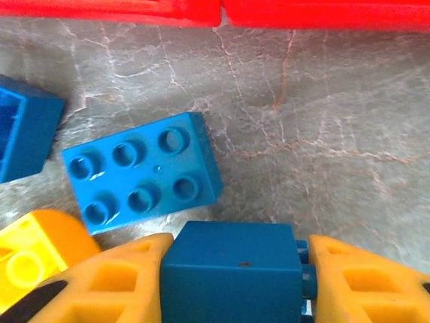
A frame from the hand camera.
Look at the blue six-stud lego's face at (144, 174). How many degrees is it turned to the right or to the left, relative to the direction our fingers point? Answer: To the left by 6°.
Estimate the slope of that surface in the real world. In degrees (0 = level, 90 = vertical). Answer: 1°.
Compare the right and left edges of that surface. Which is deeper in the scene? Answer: The left edge.
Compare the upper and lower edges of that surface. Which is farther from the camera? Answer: The lower edge.
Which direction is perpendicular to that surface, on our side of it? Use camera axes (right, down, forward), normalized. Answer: x=-0.19, y=0.17, z=-0.97
